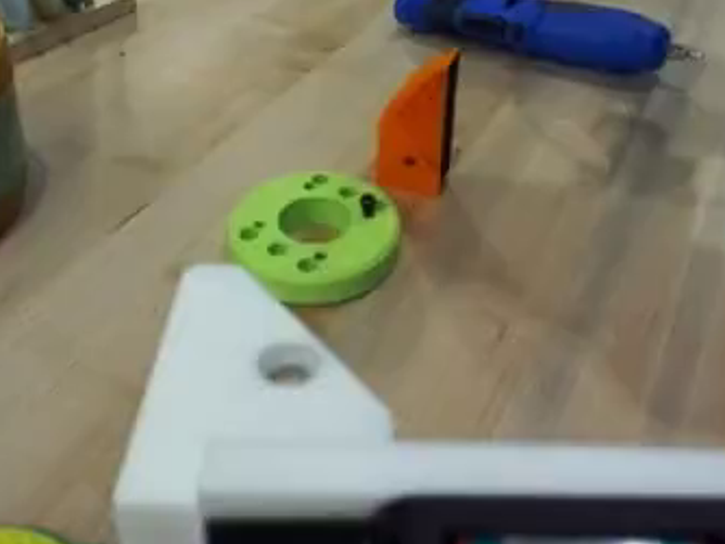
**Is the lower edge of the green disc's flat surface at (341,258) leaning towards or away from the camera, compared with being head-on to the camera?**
Towards the camera.

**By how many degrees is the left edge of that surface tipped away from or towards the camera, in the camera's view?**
3 degrees away from the camera.

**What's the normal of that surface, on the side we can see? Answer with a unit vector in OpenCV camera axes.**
[-0.01, -0.71, -0.71]

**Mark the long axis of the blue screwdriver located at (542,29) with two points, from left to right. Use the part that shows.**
(395,2) and (697,58)

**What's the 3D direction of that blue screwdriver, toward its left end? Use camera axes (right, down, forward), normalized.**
[-0.90, -0.28, 0.33]

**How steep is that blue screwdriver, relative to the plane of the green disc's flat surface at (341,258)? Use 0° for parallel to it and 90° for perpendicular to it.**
1 degree.

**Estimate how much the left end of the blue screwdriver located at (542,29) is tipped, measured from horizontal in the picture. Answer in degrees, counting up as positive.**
10

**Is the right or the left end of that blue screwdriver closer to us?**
The right end.

